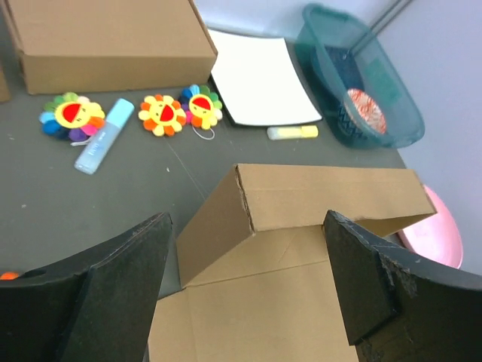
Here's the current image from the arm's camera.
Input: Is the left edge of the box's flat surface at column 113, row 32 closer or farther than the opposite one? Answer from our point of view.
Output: closer
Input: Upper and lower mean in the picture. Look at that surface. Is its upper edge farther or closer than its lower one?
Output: farther
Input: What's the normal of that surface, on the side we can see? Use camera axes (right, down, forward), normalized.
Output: [0.45, -0.40, -0.80]
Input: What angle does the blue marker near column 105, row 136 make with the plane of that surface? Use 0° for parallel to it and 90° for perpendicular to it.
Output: 2 degrees
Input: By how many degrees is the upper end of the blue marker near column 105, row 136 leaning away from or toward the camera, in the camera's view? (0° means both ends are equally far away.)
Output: 28 degrees away
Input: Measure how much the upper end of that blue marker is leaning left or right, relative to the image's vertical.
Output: 34 degrees right
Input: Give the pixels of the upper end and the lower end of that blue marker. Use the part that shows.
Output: column 129, row 101 and column 81, row 171
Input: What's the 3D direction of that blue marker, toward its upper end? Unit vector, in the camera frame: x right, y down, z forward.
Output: [0.26, -0.82, 0.52]
